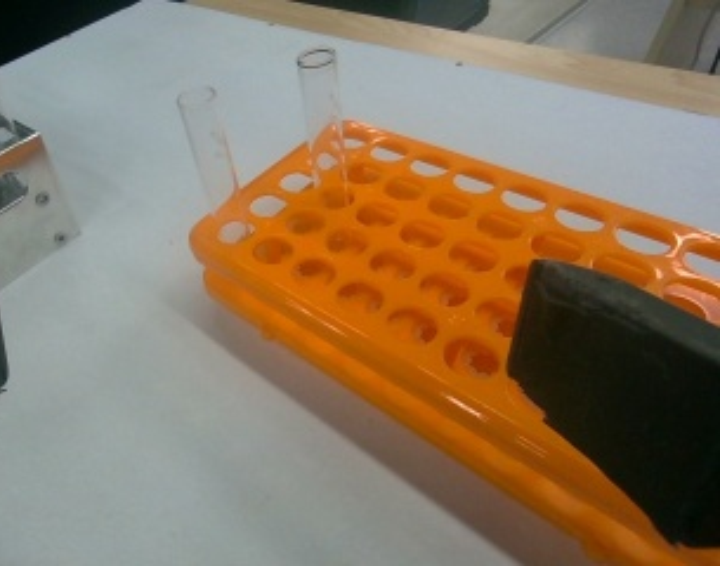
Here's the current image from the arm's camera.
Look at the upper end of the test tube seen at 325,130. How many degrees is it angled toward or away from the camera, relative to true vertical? toward the camera by 5 deg
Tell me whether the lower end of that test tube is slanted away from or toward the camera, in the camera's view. away from the camera
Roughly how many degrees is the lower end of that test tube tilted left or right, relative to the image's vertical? right by 7 deg
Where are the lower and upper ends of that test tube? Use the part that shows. 334,207 and 315,47
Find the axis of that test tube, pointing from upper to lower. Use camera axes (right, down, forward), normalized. [0.04, 0.60, 0.80]
